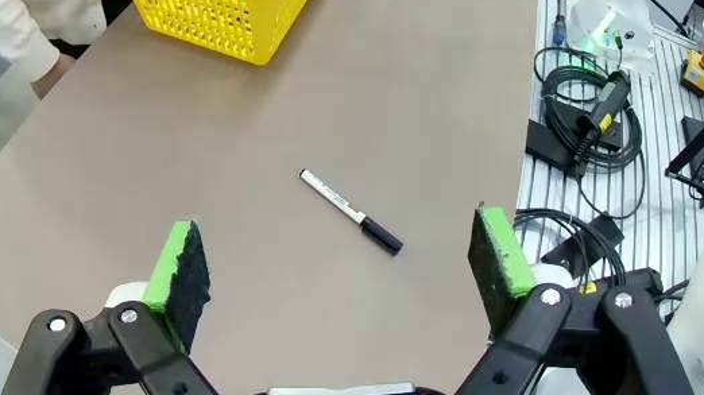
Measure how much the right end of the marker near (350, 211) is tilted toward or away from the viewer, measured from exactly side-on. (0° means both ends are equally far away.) toward by 14 deg
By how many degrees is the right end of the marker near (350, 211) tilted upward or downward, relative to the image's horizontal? down by 39 deg
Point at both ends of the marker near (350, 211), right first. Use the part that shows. (399, 250) and (301, 170)
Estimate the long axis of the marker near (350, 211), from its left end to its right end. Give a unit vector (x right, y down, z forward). [0.75, 0.61, -0.25]
